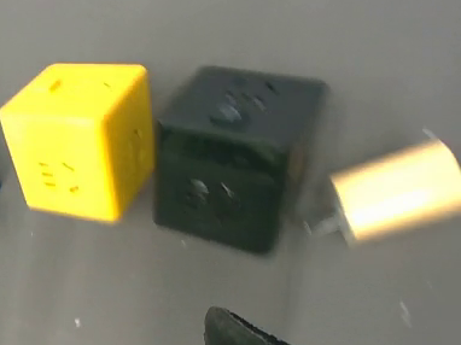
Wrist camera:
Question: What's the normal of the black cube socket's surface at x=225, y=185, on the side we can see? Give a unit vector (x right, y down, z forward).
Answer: (-0.31, 0.48, -0.82)

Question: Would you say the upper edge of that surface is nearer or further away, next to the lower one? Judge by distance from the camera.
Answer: nearer

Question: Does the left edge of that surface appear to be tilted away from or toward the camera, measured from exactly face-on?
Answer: away

